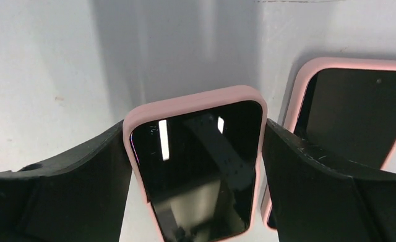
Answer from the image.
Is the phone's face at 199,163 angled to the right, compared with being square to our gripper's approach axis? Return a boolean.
true
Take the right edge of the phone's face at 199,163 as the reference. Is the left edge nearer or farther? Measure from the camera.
nearer
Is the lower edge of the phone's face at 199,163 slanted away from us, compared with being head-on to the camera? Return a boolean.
true
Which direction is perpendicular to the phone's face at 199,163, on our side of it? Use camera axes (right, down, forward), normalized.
[0.17, 0.59, -0.79]
